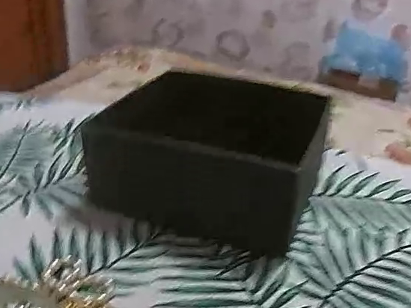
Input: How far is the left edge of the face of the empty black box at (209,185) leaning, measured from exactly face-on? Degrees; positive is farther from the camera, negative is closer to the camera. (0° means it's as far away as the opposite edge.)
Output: 25
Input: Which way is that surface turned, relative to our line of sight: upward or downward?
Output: Down.
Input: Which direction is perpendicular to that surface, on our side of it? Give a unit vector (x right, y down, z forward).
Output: (-0.38, 0.43, -0.82)
